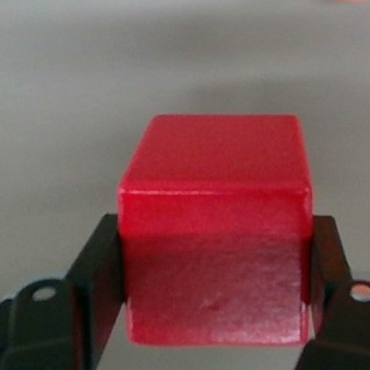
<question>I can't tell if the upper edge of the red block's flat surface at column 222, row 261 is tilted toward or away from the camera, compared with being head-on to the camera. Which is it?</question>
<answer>toward</answer>
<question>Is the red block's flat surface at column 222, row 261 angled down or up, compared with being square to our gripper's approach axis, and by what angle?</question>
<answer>down by 5 deg</answer>
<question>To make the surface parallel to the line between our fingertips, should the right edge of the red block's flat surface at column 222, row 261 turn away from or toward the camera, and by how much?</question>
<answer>0 deg</answer>
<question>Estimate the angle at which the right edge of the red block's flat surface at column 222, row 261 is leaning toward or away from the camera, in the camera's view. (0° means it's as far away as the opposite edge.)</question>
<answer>toward by 3 deg</answer>
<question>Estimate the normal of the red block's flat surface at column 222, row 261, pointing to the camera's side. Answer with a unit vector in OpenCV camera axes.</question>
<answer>[-0.11, 0.42, -0.90]</answer>
